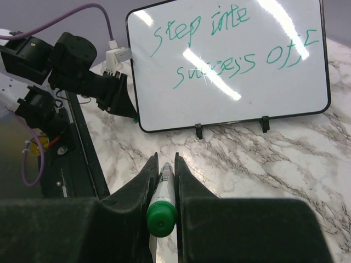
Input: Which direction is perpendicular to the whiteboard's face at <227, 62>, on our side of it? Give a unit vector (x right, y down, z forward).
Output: x=-0.26, y=0.09, z=-0.96
